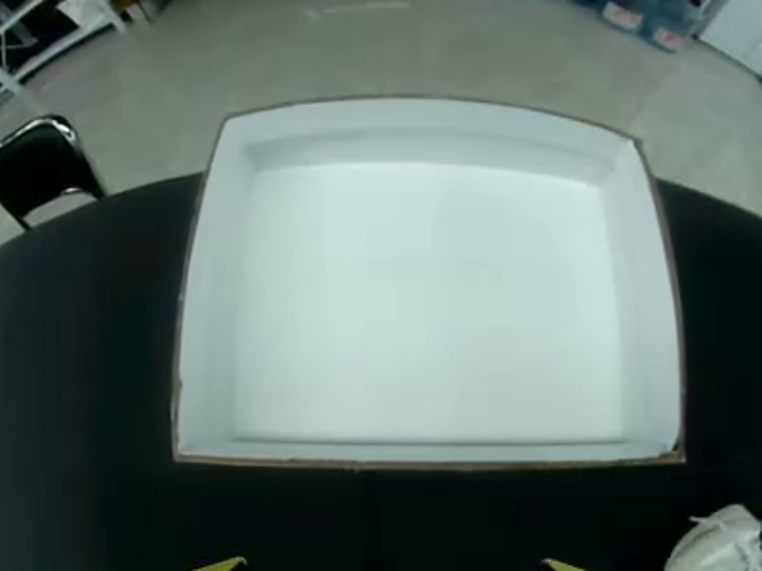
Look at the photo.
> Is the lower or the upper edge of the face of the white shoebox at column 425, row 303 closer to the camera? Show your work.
Normal (right, down, forward): x=-0.04, y=-0.32, z=-0.95
Result: Lower
